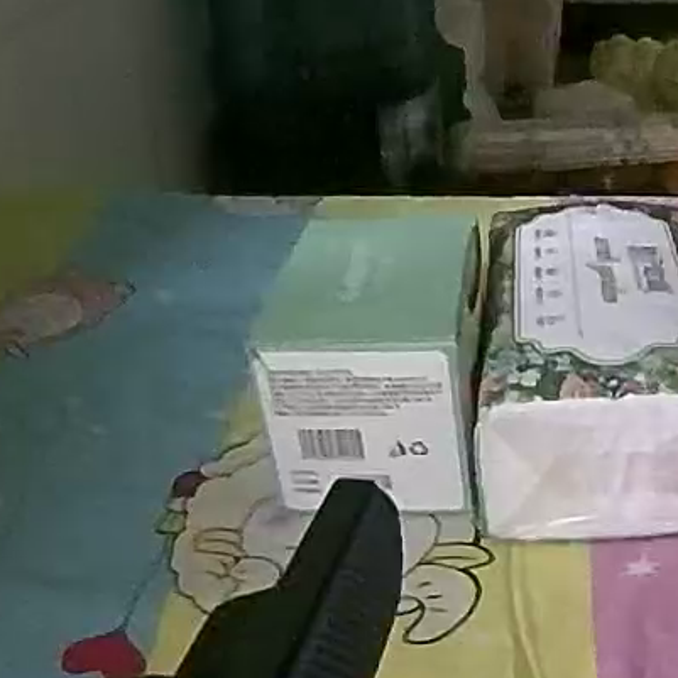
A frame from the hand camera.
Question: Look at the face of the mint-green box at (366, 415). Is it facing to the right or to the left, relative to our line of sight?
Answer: To the left

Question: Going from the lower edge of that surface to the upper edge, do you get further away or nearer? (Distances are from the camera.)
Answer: Nearer

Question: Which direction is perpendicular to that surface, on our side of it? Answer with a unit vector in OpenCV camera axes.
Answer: [-0.19, 0.48, -0.86]

